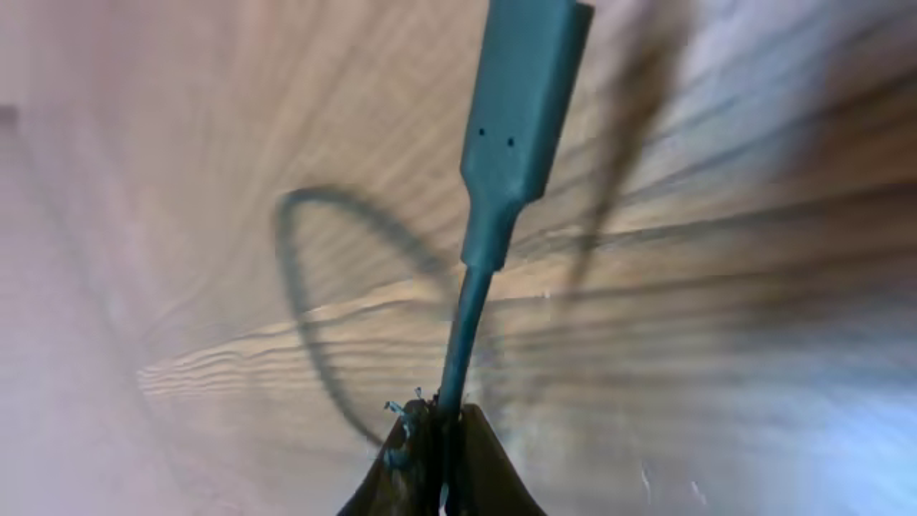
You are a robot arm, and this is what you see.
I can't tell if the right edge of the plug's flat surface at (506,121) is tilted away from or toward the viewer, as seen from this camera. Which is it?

toward

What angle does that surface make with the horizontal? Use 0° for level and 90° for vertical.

7°

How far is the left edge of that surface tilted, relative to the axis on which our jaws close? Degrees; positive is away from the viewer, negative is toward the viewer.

39

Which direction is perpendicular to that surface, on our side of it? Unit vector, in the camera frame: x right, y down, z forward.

x=-0.63, y=0.21, z=-0.75

